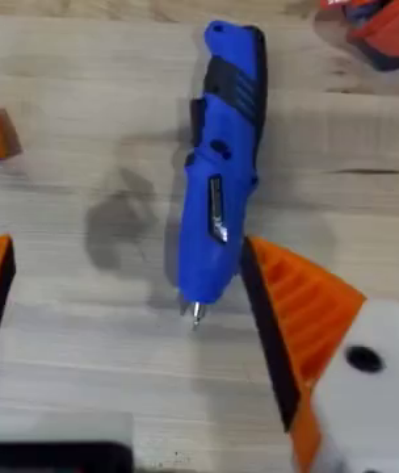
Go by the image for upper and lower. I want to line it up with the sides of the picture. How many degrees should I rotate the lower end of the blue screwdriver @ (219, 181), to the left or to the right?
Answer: Turn it to the right by 8 degrees.
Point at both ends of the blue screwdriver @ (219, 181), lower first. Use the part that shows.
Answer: (199, 328) and (241, 22)
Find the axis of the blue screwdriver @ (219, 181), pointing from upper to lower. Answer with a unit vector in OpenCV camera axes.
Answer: x=-0.13, y=0.99, z=0.08
